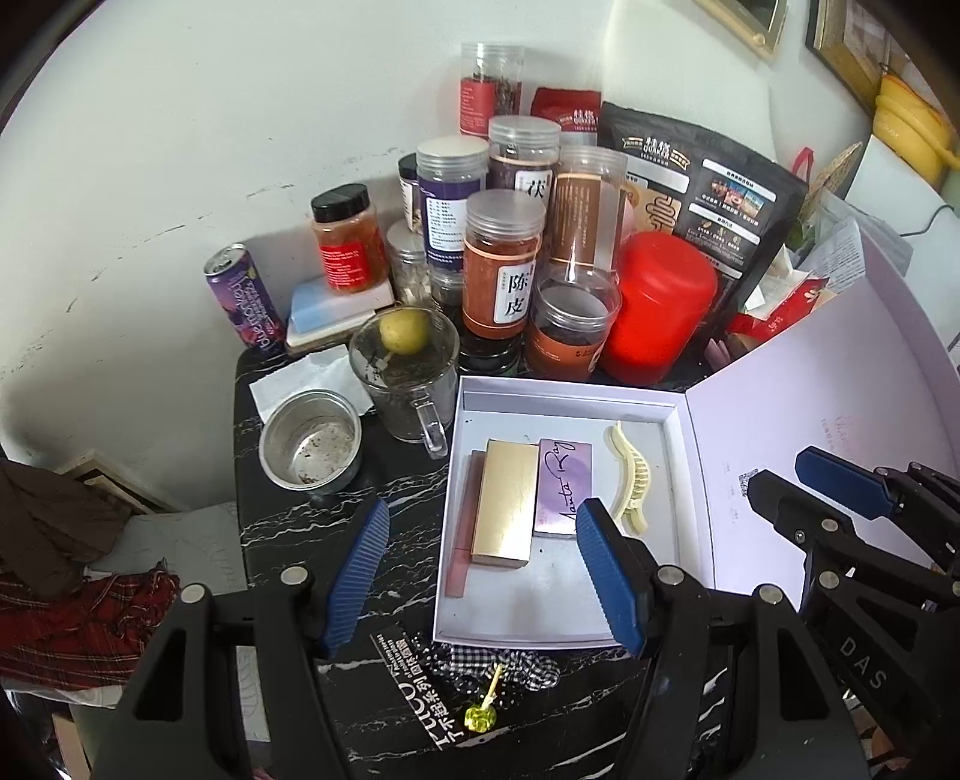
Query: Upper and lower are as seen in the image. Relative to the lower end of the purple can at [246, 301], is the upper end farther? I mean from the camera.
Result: No.
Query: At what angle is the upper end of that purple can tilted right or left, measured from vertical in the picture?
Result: 27 degrees left.
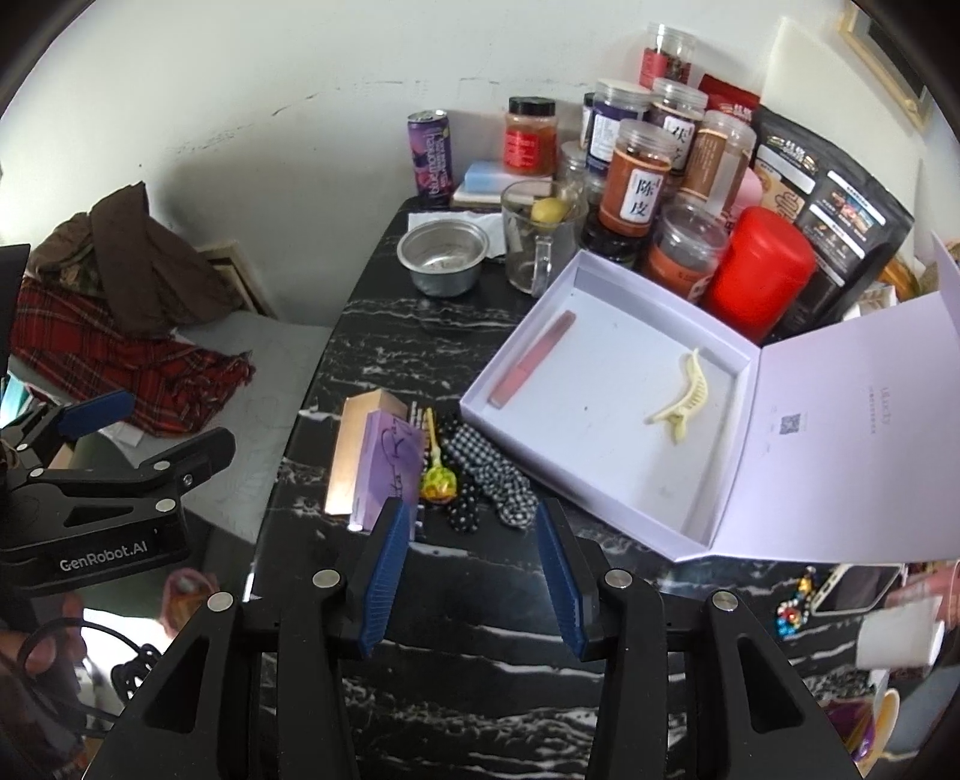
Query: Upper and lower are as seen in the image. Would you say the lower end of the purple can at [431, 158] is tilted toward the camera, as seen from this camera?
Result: No.
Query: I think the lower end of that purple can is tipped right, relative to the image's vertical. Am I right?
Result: Yes.
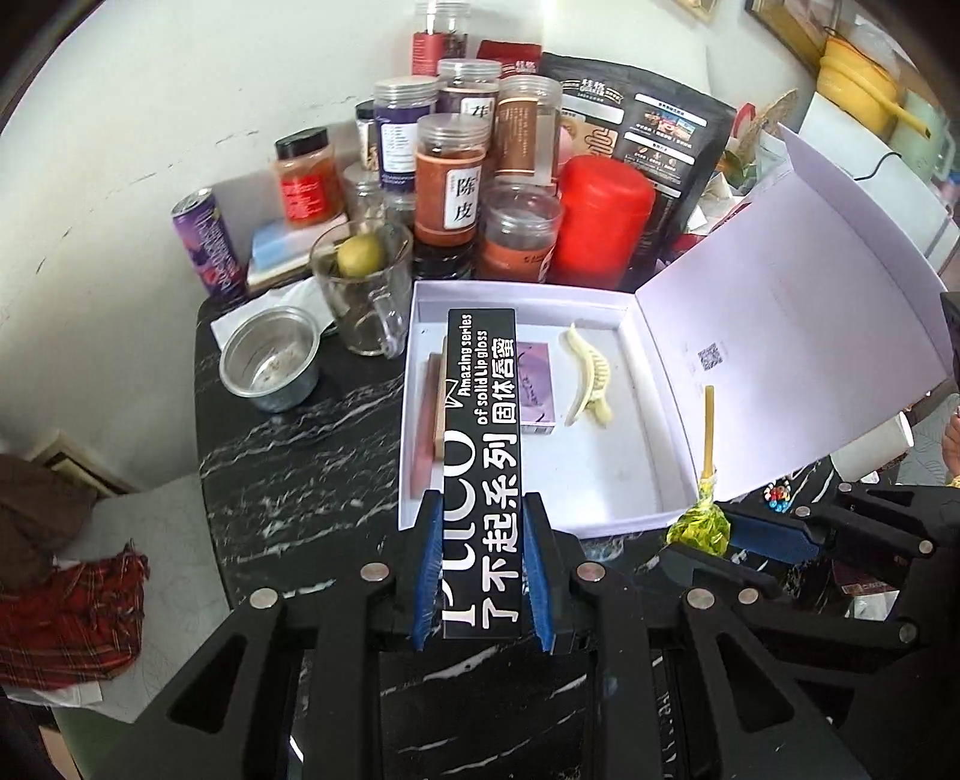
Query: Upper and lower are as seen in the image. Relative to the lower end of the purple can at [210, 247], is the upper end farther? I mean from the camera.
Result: No.
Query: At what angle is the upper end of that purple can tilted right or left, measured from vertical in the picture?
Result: 20 degrees left.
